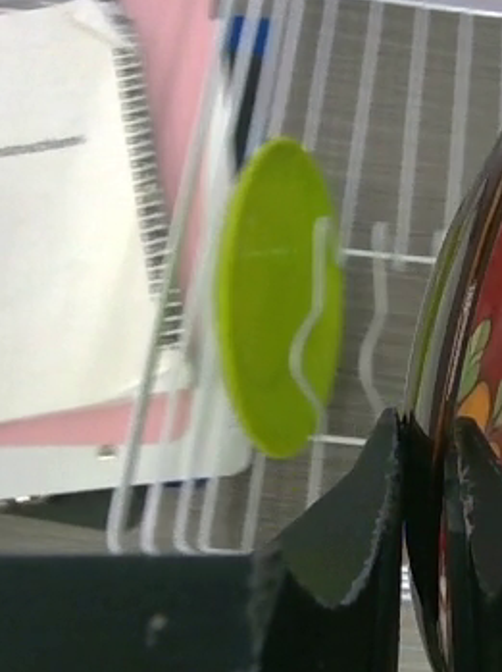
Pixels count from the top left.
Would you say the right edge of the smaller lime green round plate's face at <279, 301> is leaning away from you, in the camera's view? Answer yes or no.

Yes

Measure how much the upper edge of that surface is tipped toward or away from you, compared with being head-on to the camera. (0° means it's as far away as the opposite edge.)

1 degree away

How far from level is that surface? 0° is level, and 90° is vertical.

71 degrees

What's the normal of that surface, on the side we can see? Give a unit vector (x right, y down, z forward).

(0.90, 0.01, -0.43)

